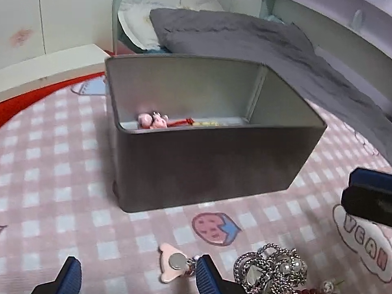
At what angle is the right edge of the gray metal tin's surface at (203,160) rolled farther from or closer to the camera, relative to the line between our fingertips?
farther by 10 deg
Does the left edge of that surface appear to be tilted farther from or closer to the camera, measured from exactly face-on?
closer
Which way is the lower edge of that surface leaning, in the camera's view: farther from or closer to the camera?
farther
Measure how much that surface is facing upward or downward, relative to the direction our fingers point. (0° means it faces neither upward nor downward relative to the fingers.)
down by 38 deg
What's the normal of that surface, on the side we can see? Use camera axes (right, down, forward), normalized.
(0.32, 0.67, -0.67)
